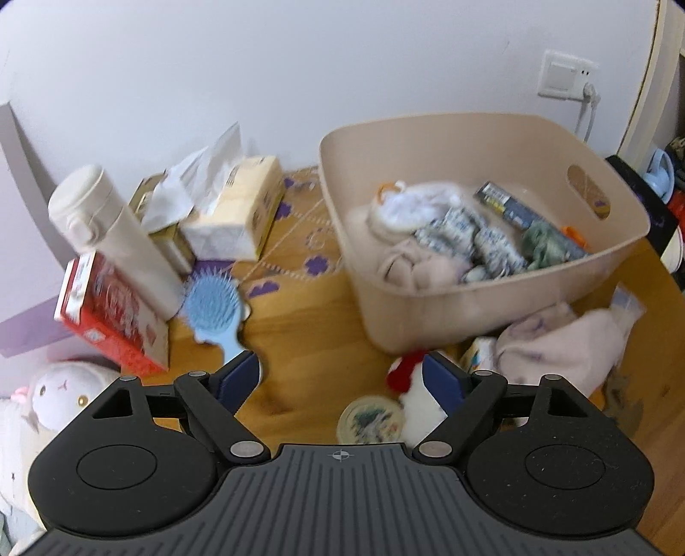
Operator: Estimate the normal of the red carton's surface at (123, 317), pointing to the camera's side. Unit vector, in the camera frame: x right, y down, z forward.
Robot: x=0.97, y=-0.23, z=0.06
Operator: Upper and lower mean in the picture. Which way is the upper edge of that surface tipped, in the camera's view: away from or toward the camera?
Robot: Away
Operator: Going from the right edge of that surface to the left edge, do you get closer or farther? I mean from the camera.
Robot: Closer
